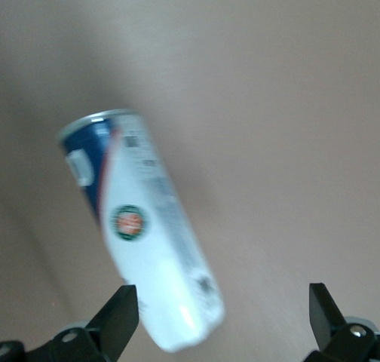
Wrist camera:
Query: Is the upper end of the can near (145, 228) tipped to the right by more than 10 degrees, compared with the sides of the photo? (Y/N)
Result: N
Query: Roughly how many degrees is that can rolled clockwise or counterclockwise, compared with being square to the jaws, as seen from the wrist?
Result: 24 degrees CCW
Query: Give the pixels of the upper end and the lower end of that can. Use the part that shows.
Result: (92, 114) and (199, 342)
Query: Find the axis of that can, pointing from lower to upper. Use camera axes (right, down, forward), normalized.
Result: x=-0.41, y=-0.91, z=0.06
